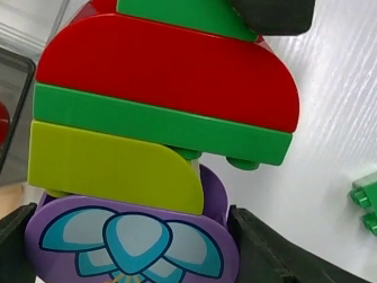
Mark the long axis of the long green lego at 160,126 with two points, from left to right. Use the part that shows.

32,99 and 287,154

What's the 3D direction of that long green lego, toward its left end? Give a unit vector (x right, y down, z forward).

x=-0.97, y=-0.21, z=-0.11

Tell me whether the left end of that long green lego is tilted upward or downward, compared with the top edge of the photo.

upward

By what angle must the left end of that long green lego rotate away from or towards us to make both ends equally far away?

turn it 2° away from us

